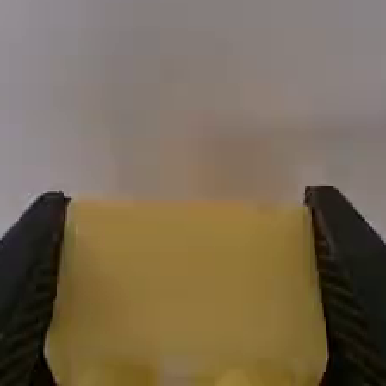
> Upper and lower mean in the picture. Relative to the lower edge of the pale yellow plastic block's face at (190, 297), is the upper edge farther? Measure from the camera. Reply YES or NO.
YES
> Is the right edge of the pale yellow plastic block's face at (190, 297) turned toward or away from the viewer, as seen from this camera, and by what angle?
Toward by 1°.
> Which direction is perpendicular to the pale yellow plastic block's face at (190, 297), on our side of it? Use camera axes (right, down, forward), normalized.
(-0.02, -0.29, -0.96)
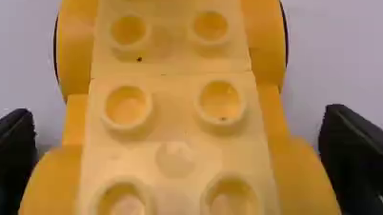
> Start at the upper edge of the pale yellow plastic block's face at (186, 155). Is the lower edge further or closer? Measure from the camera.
Closer.
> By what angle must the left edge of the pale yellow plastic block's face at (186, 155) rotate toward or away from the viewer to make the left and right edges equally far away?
Turn it toward the viewer by 1°.
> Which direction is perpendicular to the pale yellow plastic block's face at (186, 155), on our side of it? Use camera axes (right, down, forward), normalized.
(0.00, -0.48, -0.88)
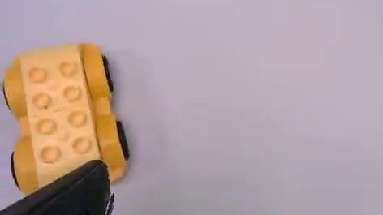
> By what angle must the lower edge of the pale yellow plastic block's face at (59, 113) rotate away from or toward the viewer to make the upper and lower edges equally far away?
Turn it away from the viewer by 8°.
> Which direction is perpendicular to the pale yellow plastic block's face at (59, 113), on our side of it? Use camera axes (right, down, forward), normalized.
(0.11, -0.14, -0.98)
